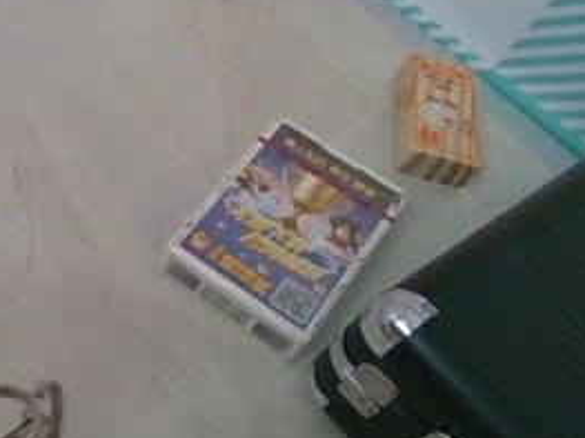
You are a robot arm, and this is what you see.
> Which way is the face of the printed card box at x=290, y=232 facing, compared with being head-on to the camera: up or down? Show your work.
Normal (right, down, forward): [0.36, -0.56, -0.75]
Result: up
